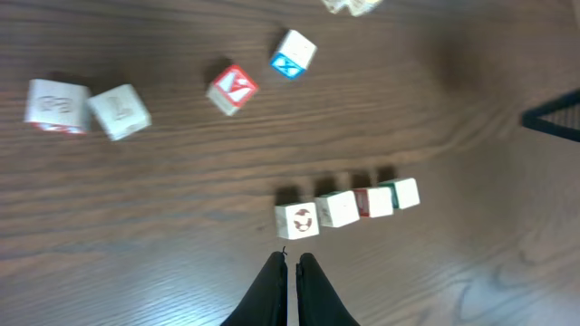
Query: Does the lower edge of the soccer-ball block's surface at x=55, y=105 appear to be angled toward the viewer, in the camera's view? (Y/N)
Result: Y
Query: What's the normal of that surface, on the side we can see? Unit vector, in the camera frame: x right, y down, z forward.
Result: (0.41, -0.11, -0.91)
